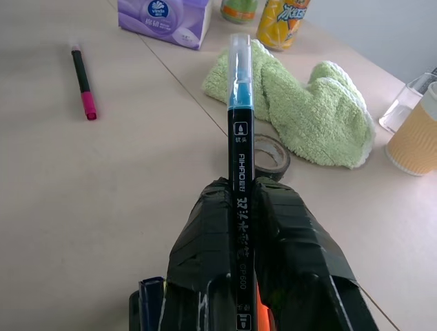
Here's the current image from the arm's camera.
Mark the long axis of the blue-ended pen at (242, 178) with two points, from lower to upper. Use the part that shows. (246, 330) and (237, 33)
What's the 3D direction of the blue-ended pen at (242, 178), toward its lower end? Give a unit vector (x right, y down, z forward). [0.00, 0.96, -0.29]
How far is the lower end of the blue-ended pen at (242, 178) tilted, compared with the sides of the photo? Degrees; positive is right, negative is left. 2
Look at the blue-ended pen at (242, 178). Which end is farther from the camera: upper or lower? upper
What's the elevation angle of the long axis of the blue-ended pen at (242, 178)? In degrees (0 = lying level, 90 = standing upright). 24 degrees
